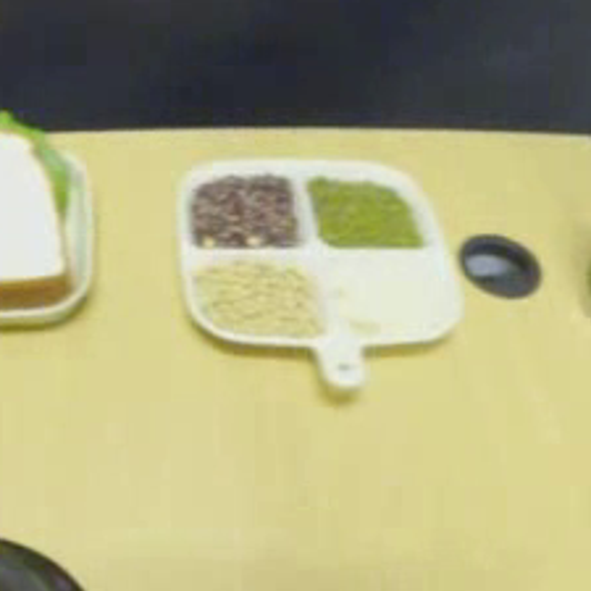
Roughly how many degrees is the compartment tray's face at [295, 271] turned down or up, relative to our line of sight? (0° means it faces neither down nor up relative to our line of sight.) 45 degrees up
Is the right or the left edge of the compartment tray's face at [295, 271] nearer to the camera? the left edge
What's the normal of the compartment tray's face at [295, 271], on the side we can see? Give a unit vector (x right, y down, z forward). [0.10, -0.68, -0.73]
